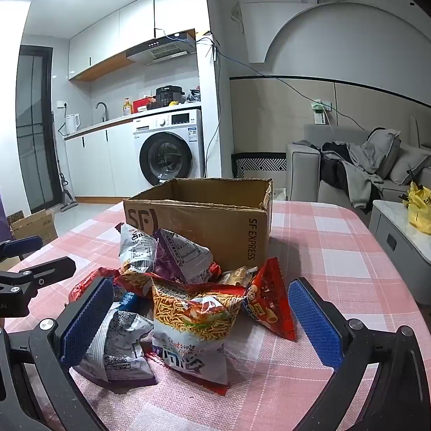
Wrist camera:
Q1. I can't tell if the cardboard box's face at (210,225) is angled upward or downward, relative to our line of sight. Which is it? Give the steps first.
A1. Normal (right, down, forward): (-0.33, 0.37, -0.87)
Result: down

